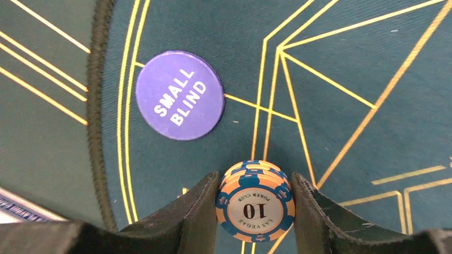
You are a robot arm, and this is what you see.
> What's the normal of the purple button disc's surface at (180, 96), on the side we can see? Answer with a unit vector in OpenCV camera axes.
(-0.15, 0.28, -0.95)
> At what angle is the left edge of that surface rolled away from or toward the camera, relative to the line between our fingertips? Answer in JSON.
{"direction": "away", "degrees": 2}
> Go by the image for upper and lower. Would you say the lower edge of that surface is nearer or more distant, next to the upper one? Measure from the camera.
more distant
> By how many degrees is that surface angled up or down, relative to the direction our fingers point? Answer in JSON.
{"direction": "up", "degrees": 26}
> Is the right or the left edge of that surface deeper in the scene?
left
